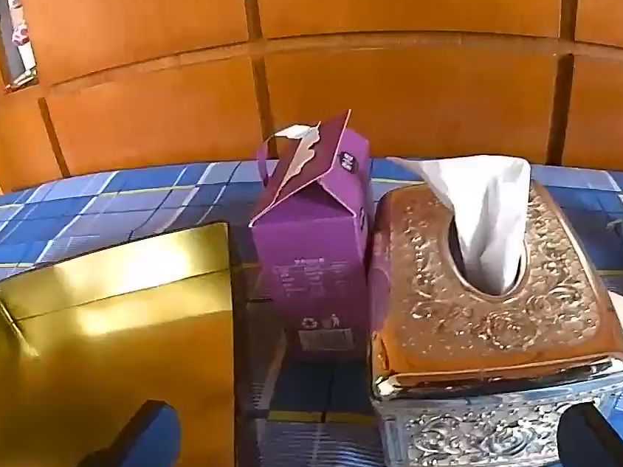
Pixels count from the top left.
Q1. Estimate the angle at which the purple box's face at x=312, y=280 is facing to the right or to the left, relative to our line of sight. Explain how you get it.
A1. Normal (right, down, forward): (-0.11, 0.56, -0.82)
Result: 8 deg left

